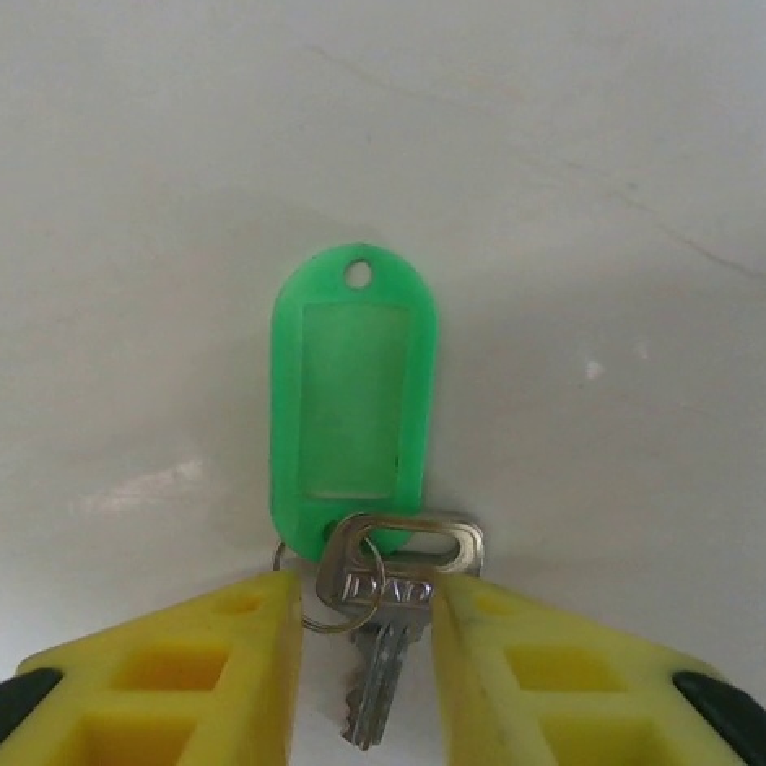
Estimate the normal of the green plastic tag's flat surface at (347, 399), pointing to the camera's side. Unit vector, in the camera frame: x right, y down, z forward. [0.02, 0.37, -0.93]
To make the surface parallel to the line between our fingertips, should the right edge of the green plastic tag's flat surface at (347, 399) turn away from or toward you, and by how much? 0°
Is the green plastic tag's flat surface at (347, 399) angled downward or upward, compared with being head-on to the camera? downward
